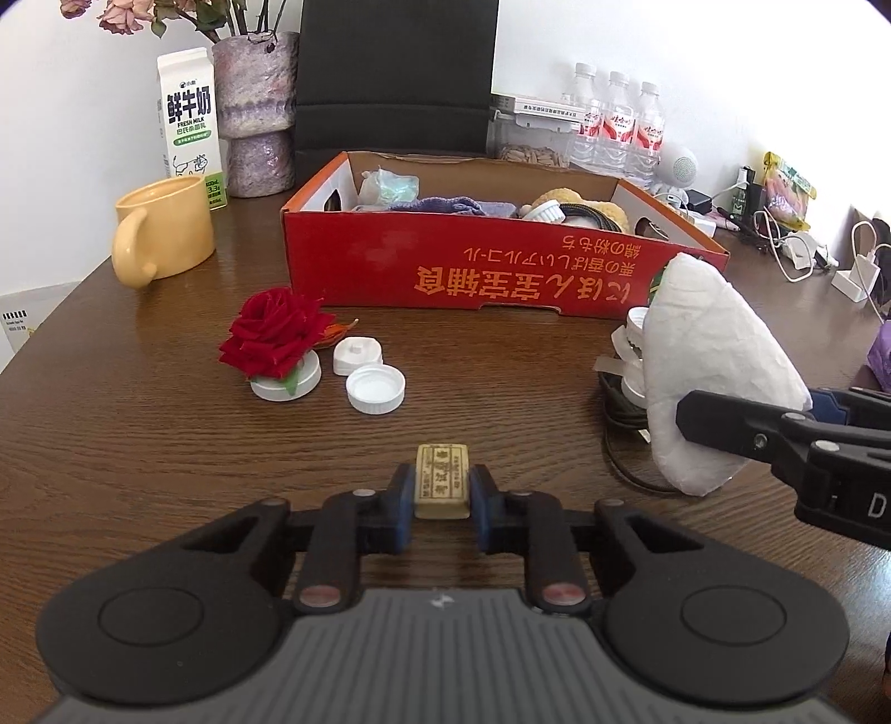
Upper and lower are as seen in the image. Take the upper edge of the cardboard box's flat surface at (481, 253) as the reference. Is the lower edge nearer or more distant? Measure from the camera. more distant
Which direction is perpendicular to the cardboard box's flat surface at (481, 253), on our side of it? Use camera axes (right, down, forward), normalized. (0.04, 0.66, -0.75)
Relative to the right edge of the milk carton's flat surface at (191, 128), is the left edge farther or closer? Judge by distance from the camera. closer
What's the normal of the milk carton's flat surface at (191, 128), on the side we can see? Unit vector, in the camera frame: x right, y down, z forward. (0.68, 0.48, -0.56)
